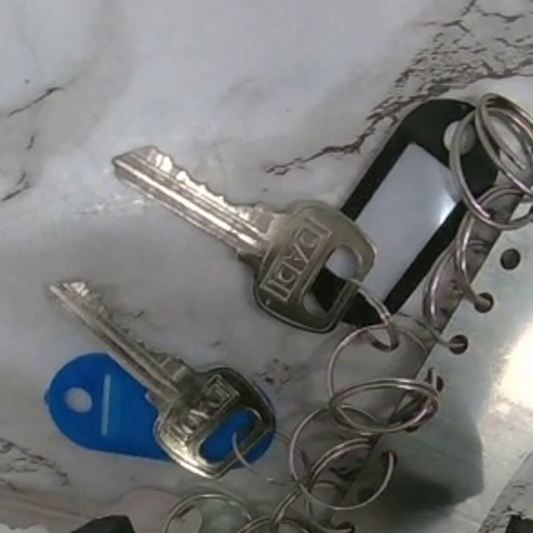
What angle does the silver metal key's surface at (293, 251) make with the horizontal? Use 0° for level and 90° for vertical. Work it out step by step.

Normal (right, down, forward): [-0.07, 0.12, -0.99]
Up: [-0.03, 0.16, -0.99]
Result: 3 degrees

